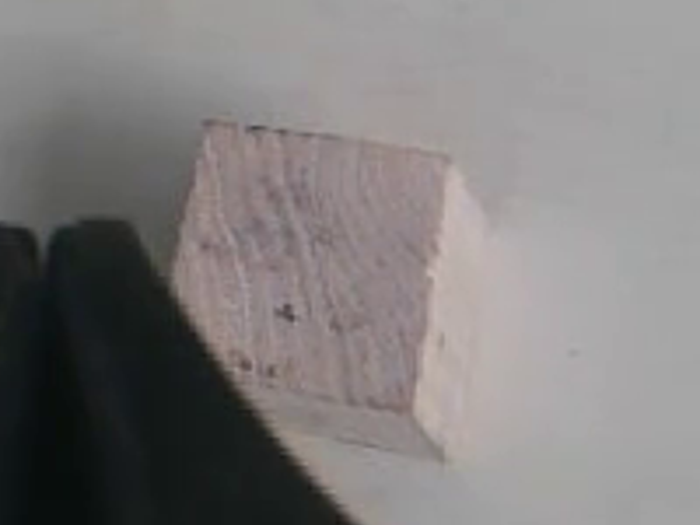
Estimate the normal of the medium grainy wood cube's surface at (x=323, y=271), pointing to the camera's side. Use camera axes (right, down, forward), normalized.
x=-0.19, y=-0.23, z=-0.95
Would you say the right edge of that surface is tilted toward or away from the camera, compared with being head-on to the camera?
toward the camera
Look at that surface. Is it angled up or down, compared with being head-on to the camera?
up
